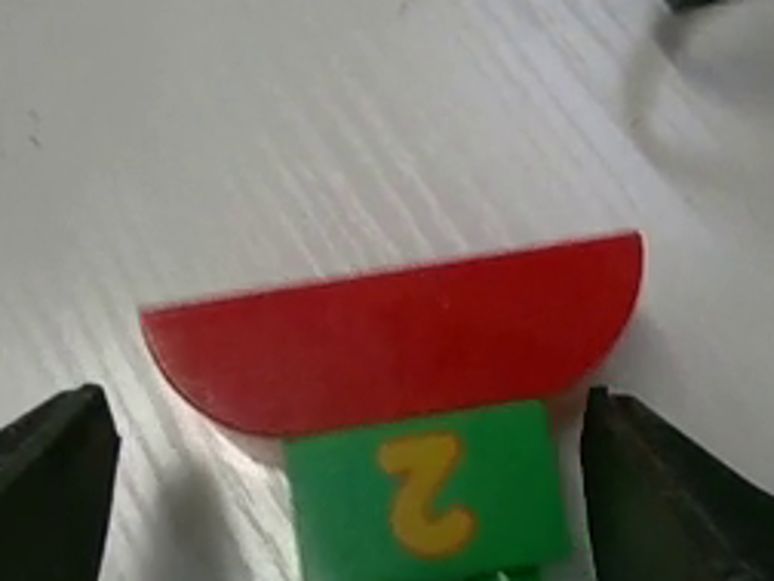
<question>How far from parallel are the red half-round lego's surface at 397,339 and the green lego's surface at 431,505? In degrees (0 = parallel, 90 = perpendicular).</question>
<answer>1°.</answer>
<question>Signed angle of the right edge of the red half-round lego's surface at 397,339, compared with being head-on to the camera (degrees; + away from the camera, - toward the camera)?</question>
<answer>-1</answer>
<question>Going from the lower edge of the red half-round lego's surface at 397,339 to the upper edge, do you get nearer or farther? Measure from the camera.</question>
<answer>Farther.</answer>
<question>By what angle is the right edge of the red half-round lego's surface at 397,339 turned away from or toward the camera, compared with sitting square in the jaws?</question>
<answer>Toward the camera by 1°.</answer>
